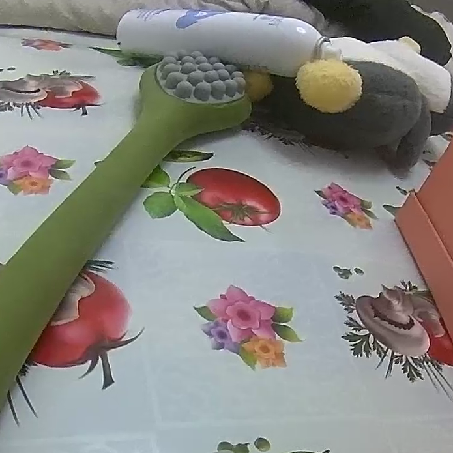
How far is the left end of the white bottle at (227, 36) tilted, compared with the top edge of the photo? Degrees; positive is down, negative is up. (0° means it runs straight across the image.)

-7

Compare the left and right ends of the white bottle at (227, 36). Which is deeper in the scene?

left

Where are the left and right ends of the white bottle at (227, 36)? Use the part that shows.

(117, 28) and (336, 57)

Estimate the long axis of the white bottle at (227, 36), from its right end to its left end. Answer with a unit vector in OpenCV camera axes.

(-0.86, -0.31, 0.41)

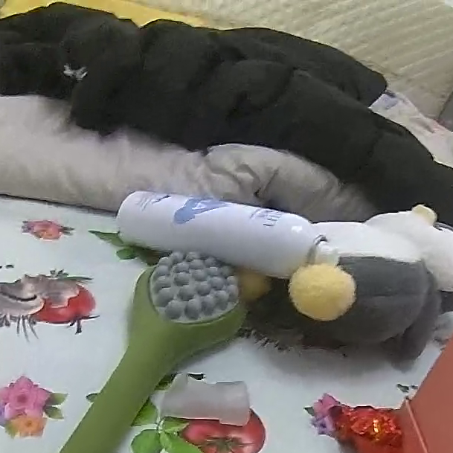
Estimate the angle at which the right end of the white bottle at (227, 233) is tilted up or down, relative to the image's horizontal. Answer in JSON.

{"direction": "down", "degrees": 12}

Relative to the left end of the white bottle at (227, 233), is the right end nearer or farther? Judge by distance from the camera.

nearer

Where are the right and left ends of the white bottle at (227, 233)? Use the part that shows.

(336, 259) and (117, 213)

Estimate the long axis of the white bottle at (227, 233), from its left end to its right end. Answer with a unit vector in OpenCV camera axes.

(0.83, 0.19, -0.52)

